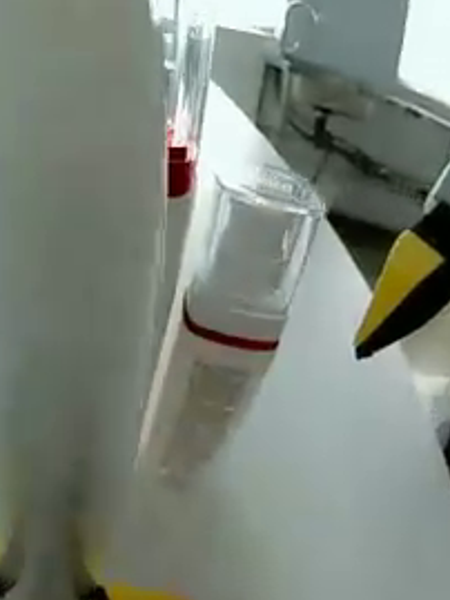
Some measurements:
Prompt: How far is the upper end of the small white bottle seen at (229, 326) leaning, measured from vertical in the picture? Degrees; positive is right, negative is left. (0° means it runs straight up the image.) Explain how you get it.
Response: Ends: upper (280, 168); lower (164, 480)
Result: 20

